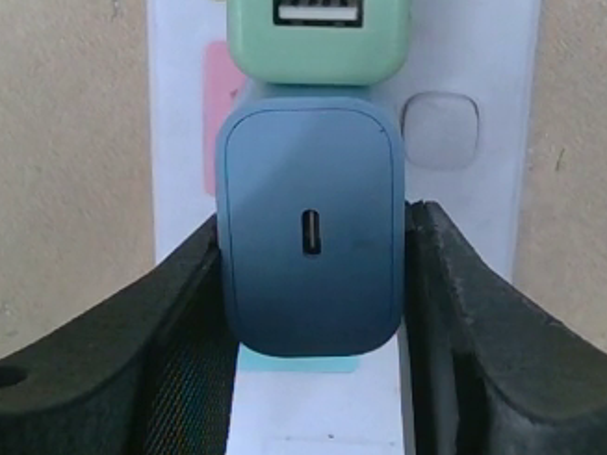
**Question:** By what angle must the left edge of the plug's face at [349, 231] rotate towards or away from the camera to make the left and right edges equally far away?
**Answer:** 0 deg

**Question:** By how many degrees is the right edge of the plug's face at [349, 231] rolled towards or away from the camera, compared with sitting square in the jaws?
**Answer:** away from the camera by 1 deg

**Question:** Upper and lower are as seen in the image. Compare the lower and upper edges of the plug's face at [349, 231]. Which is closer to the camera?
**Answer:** the upper edge

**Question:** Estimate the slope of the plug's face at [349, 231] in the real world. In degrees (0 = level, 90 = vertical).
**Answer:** 5 deg

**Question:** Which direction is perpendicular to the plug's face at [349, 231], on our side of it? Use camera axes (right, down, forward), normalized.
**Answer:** (-0.06, 0.38, -0.92)

